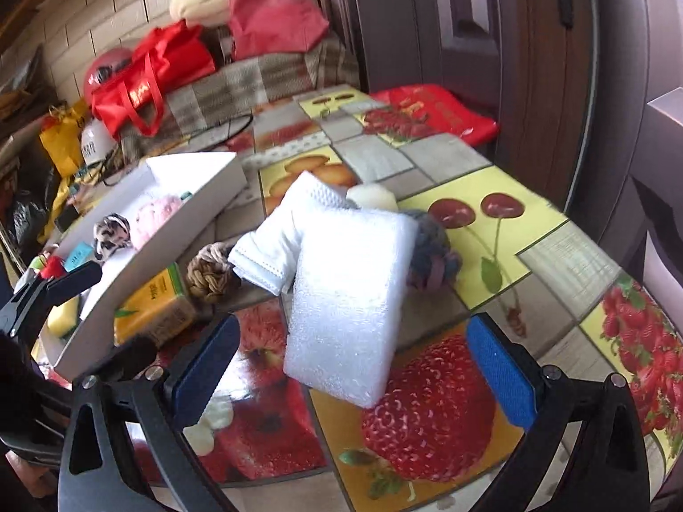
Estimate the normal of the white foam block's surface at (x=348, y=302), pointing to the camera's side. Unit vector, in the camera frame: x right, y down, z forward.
[-0.44, -0.14, -0.89]
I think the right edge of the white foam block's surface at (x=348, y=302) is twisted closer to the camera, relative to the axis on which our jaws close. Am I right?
yep
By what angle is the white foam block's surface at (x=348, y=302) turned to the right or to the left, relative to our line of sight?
25° left
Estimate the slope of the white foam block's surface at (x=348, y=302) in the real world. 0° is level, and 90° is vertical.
35°
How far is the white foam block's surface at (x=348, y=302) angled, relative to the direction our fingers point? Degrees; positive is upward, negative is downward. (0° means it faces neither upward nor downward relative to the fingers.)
28
